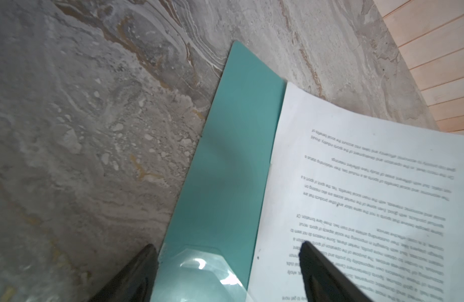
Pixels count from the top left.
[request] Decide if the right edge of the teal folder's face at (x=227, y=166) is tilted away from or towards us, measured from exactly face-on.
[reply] away from us
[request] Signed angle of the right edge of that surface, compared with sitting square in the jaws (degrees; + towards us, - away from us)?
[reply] -28
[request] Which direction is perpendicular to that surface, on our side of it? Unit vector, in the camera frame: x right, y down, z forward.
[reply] [0.51, -0.09, -0.86]
